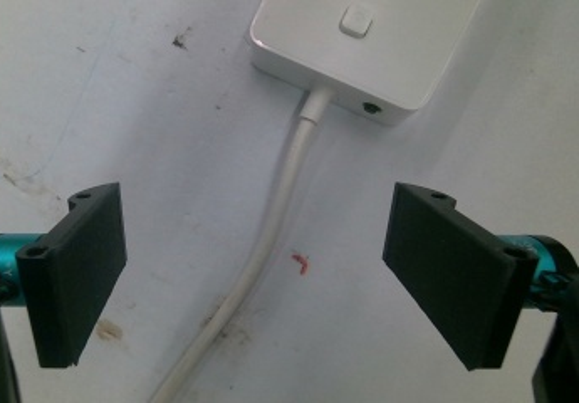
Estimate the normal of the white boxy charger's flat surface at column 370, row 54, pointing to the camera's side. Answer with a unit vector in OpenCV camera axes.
x=0.06, y=-0.03, z=-1.00
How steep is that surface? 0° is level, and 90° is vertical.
1°.
